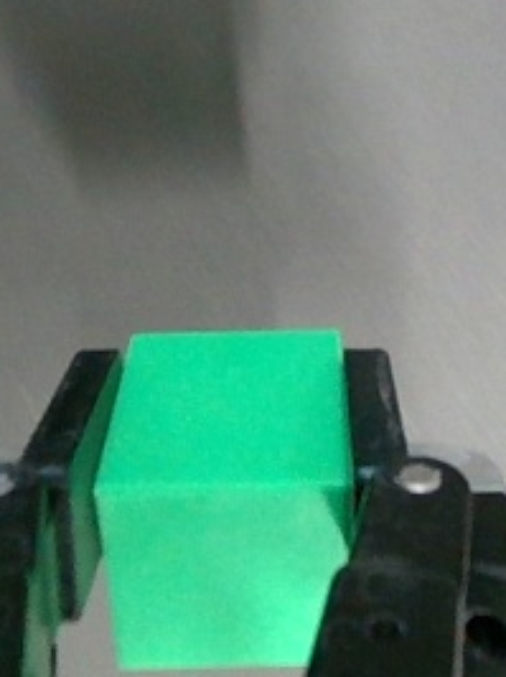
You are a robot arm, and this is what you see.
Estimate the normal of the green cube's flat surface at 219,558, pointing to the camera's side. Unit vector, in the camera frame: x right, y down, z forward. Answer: x=0.00, y=0.56, z=-0.83
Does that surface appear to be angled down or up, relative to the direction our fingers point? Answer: Down
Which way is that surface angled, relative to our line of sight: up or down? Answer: Down
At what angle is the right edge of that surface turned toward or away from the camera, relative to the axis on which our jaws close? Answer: Away by 2°
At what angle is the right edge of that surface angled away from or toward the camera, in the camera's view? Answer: Toward by 2°
